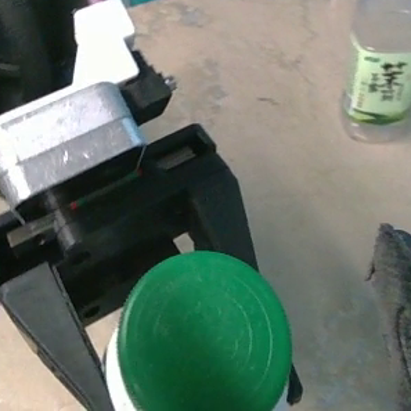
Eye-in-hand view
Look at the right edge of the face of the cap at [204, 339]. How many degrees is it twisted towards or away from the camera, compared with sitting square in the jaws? away by 2 deg
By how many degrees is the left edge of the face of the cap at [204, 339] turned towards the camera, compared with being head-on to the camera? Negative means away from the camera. 3
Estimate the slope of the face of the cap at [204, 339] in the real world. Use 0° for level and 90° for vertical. 18 deg
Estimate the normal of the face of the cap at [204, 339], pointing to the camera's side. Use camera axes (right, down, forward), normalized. [0.06, -0.34, -0.94]
